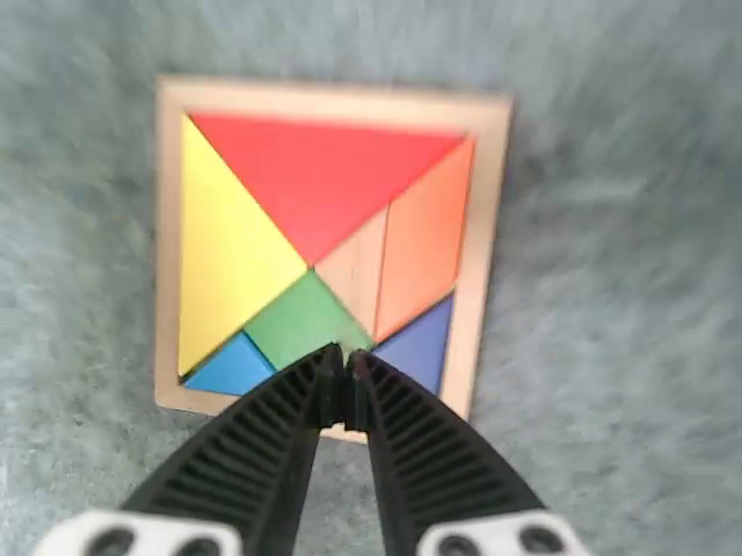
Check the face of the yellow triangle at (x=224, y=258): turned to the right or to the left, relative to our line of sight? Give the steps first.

Normal (right, down, forward): (-0.23, 0.18, -0.96)
Result: left

